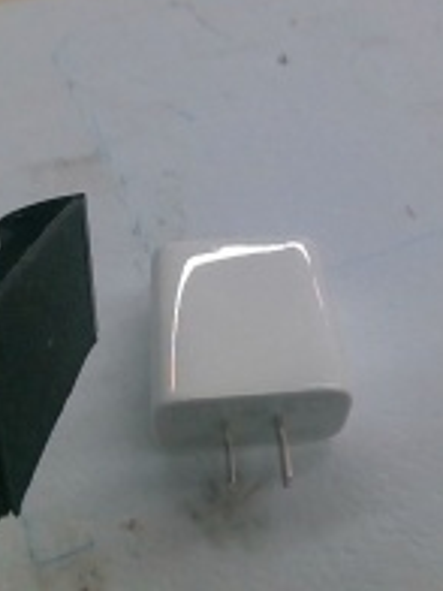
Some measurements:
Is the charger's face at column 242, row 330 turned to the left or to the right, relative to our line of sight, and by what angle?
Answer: 2 degrees right
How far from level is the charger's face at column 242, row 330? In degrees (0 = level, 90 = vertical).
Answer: 3 degrees
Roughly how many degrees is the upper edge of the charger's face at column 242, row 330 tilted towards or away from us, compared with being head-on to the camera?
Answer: 37 degrees away
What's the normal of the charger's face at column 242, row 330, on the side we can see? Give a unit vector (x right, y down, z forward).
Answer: (0.01, -0.64, -0.77)
